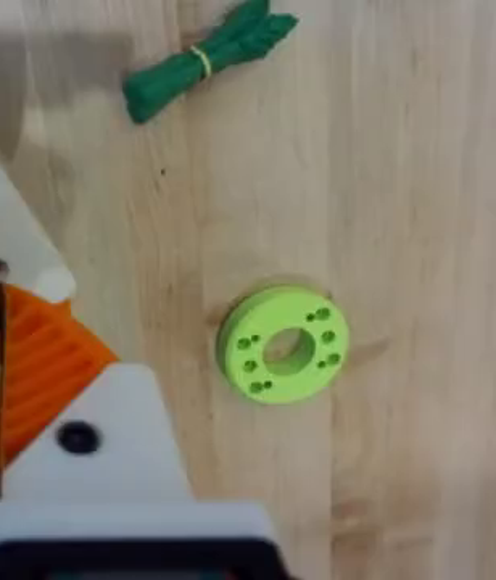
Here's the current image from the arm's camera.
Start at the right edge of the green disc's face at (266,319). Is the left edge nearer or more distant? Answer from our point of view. nearer
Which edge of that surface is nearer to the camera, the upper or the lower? the upper edge
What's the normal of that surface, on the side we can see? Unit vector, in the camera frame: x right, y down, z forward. [0.42, 0.34, -0.84]
